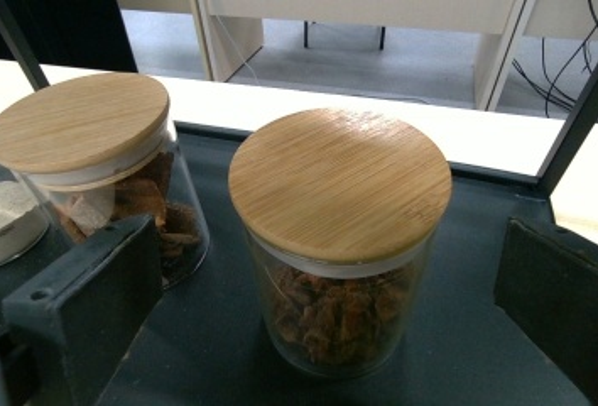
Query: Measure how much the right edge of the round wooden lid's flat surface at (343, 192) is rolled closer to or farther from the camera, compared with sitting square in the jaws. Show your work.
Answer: Normal (right, down, forward): [-0.03, -0.69, -0.72]
Line between the fingertips: [1.00, 0.01, 0.02]
Result: Closer by 3 degrees
